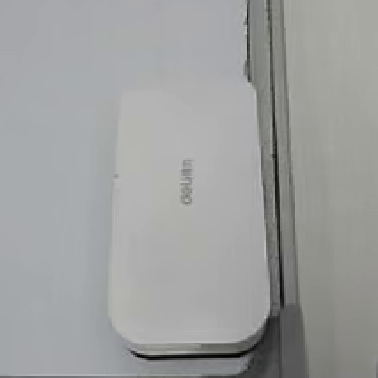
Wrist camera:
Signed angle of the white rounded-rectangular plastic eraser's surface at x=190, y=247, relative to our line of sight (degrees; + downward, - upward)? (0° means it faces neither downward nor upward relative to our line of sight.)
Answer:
-30
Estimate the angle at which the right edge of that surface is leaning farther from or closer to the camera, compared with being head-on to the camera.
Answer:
Closer to the camera by 8 degrees
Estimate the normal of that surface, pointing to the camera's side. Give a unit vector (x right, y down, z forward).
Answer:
(-0.12, -0.56, -0.82)
